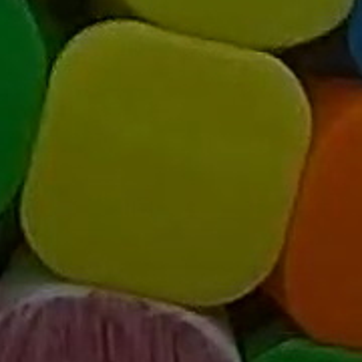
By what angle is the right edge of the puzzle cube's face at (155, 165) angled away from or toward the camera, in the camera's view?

4 degrees away

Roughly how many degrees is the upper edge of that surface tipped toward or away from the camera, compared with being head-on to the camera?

10 degrees toward

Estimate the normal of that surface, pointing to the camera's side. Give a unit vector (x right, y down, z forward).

(0.10, 0.19, -0.98)

